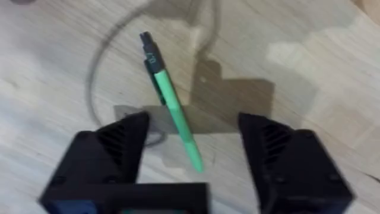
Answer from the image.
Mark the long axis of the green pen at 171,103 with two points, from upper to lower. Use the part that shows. 140,33 and 202,171
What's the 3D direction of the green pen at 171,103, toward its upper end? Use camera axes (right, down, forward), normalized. (-0.35, -0.85, -0.40)
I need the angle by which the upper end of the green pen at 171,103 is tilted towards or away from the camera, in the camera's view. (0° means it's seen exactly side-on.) Towards the camera by 24°
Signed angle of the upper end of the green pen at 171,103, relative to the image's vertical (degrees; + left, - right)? 24
